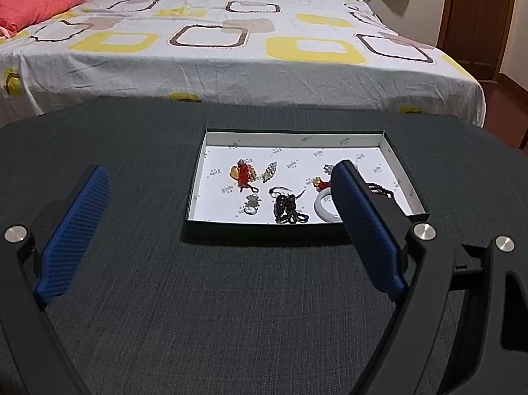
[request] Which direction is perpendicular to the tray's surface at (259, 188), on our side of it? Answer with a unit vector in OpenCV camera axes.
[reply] x=0.08, y=-0.70, z=-0.71
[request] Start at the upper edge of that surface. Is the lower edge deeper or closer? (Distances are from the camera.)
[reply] closer
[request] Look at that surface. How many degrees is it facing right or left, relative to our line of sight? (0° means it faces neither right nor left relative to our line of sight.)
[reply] right by 6 deg
